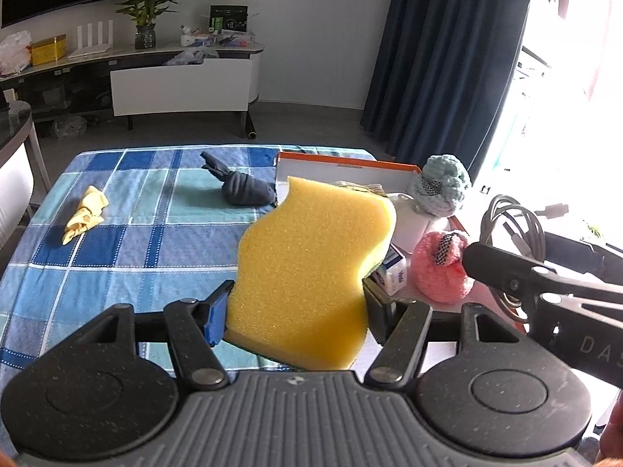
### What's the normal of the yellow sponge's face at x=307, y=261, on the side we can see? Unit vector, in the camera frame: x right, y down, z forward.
x=0.01, y=-0.59, z=-0.81

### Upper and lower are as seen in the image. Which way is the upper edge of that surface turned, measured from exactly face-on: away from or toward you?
Away from me

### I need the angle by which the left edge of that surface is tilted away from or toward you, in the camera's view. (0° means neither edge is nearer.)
0°

